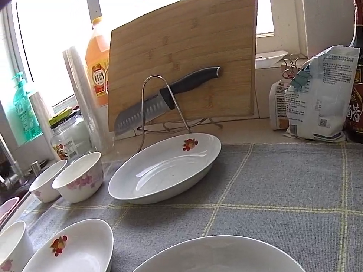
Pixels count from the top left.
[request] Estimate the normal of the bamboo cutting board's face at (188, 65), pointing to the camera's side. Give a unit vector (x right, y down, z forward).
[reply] (-0.61, 0.07, -0.79)
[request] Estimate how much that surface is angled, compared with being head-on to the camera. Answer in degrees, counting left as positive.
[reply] 37
